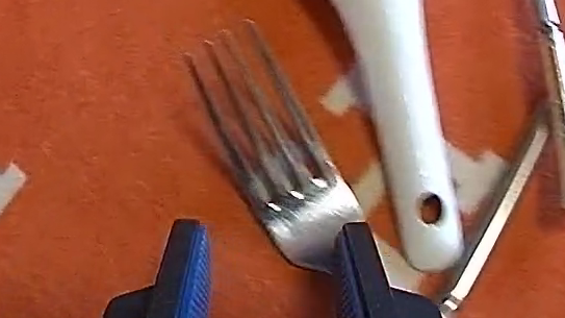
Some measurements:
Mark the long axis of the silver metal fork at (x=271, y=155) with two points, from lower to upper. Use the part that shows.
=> (x=337, y=268) and (x=207, y=40)
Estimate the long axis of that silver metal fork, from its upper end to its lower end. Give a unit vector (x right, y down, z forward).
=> x=0.47, y=0.82, z=-0.32
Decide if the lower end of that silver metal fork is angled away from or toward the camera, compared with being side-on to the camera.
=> Toward.
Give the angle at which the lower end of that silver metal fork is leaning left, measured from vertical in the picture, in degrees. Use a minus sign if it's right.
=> -30
